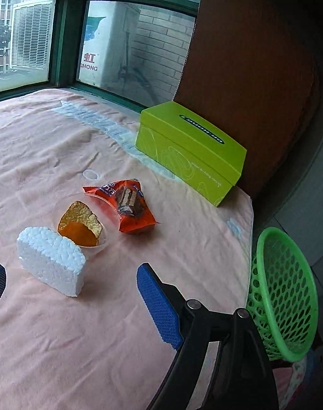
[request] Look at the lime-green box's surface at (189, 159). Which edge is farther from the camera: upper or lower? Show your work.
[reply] Normal (right, down, forward): (-0.50, 0.51, -0.70)
Result: The lower edge
